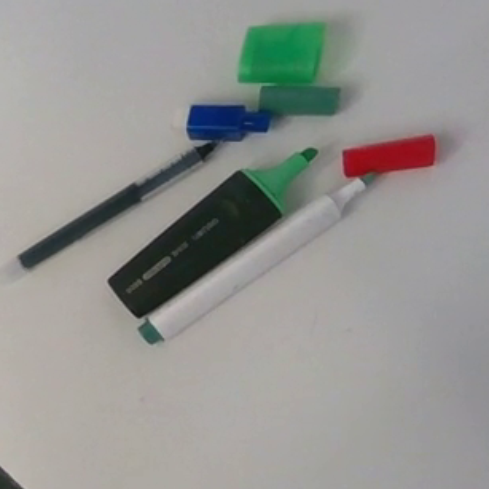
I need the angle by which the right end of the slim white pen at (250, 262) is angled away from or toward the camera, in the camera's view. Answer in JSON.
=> {"direction": "away", "degrees": 6}
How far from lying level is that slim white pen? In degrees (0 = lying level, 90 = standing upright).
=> 1 deg
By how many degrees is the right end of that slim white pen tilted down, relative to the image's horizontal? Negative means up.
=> -35
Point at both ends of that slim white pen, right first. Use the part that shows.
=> (373, 176) and (143, 338)
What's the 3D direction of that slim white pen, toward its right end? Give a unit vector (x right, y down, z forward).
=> x=0.79, y=-0.61, z=0.12
